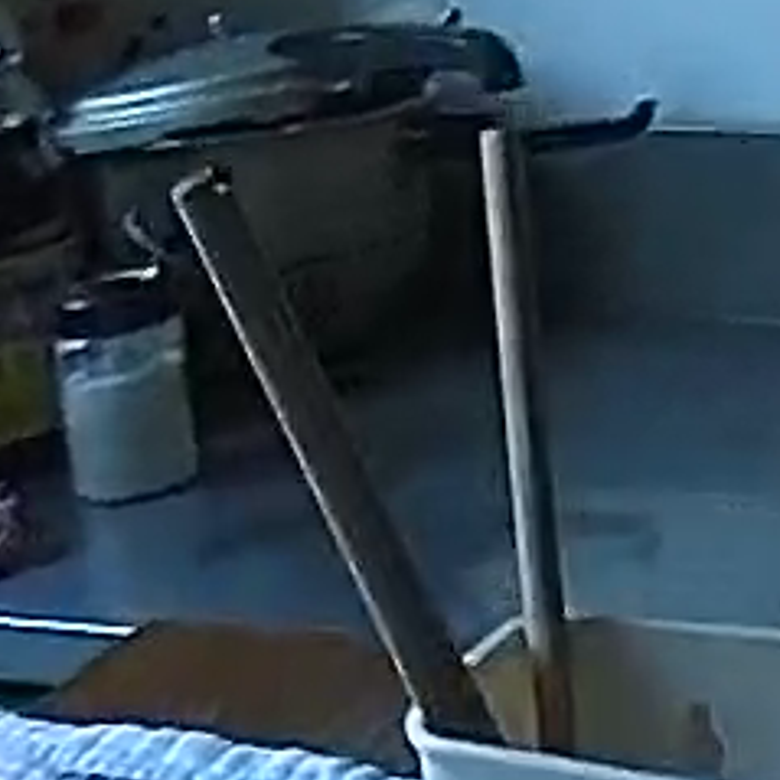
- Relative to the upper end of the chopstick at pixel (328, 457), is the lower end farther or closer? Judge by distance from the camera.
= Farther
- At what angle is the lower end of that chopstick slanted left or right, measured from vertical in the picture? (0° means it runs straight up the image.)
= 26° right
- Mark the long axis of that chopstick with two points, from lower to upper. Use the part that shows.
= (470, 744) and (189, 170)
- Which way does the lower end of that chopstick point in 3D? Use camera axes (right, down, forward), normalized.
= [0.43, 0.89, 0.15]
